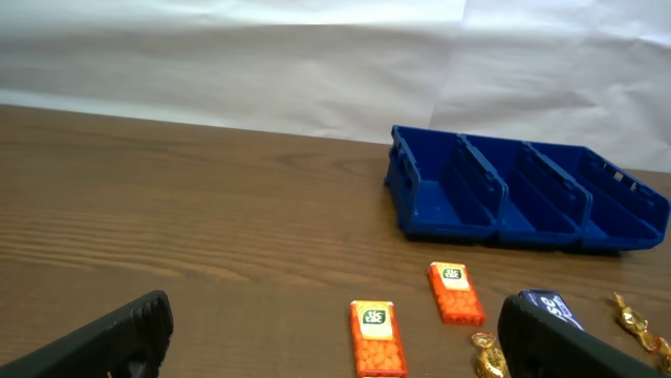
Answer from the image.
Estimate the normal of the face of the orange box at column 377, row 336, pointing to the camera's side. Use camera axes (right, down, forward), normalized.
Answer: (0.10, -0.80, -0.59)
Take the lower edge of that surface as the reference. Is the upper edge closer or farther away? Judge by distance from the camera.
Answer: Farther away.
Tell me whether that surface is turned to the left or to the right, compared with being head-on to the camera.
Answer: Right.
